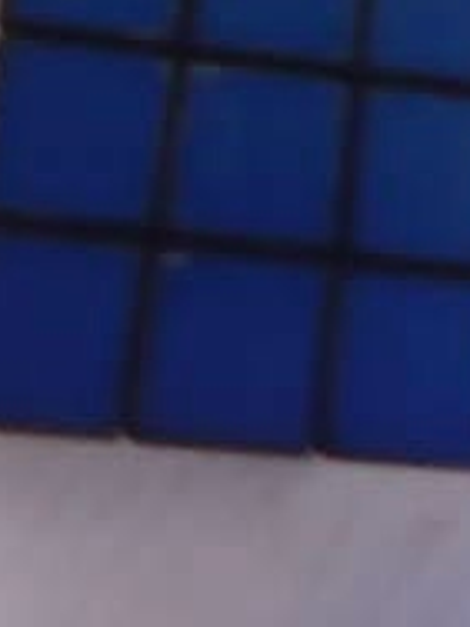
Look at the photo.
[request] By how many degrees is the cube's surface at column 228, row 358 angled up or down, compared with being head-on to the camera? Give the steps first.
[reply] Normal (right, down, forward): x=0.08, y=0.03, z=-1.00
Result: 3 deg down
